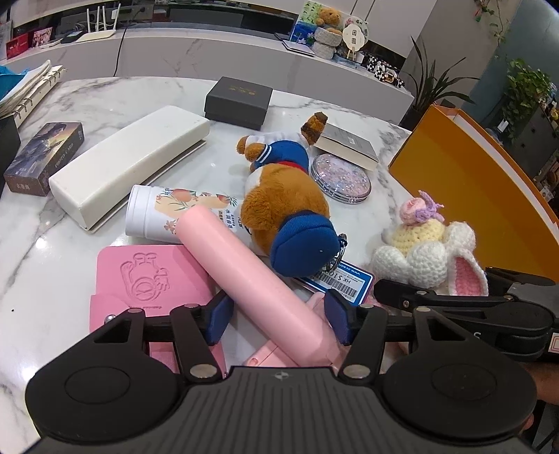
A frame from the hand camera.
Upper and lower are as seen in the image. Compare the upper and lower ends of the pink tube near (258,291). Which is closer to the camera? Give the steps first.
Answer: Ends: upper (186,211); lower (334,366)
Axis, lower to upper (right, down, forward): (-0.70, -0.67, 0.25)
Result: the lower end
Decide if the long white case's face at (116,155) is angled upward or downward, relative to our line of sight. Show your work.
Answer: Normal (right, down, forward): (0.29, -0.60, -0.74)
Result: upward
